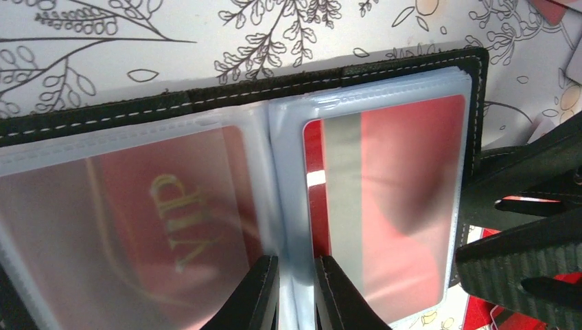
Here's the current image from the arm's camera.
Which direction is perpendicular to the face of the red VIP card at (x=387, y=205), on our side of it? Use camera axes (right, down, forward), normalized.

[0.35, 0.30, -0.89]

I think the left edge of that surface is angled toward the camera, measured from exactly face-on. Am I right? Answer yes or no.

Yes

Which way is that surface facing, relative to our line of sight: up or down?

Down

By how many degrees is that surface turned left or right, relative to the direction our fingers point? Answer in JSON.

{"direction": "right", "degrees": 22}

